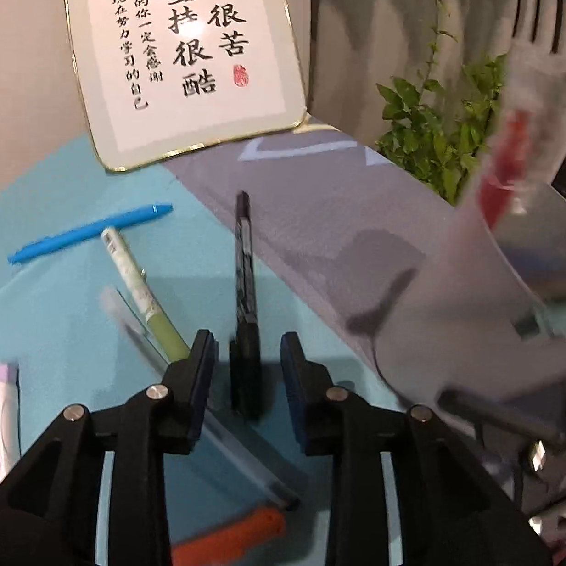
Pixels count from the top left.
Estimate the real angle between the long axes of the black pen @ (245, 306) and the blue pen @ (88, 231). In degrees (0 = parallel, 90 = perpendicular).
75 degrees
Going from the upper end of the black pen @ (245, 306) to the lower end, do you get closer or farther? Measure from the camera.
closer
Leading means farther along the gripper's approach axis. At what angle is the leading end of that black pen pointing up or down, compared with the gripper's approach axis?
up by 41 degrees
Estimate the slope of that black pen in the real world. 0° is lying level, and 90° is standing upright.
1 degree
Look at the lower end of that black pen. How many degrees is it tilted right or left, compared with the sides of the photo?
right by 1 degree
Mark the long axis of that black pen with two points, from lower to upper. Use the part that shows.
(248, 420) and (243, 191)
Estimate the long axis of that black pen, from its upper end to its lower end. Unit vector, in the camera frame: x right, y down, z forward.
(0.09, 0.85, -0.51)
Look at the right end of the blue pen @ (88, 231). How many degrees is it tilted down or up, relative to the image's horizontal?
up by 18 degrees
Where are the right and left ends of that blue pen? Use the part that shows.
(172, 206) and (8, 261)
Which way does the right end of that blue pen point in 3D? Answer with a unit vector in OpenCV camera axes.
(0.94, -0.25, 0.23)
